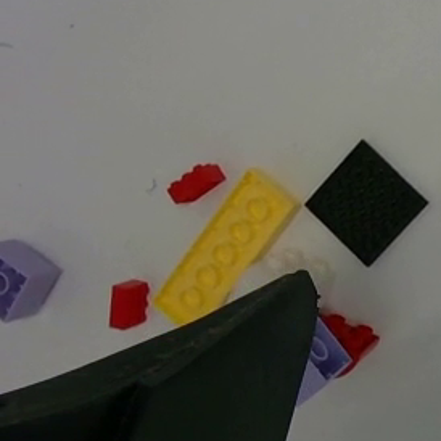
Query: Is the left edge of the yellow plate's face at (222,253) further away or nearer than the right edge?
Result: Further away.
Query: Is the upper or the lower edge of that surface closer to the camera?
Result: Upper.
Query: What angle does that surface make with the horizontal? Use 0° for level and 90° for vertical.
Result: 1 degree.
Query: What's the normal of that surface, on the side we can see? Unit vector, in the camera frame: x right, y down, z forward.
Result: [-0.52, 0.11, -0.85]
